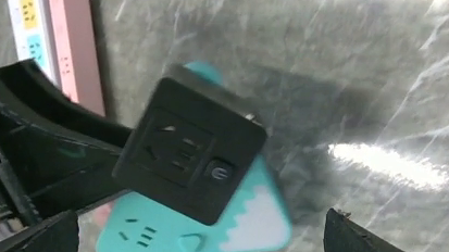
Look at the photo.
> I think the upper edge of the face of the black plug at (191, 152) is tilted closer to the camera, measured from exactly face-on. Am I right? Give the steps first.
Normal (right, down, forward): (0.06, 0.24, -0.97)
Result: yes
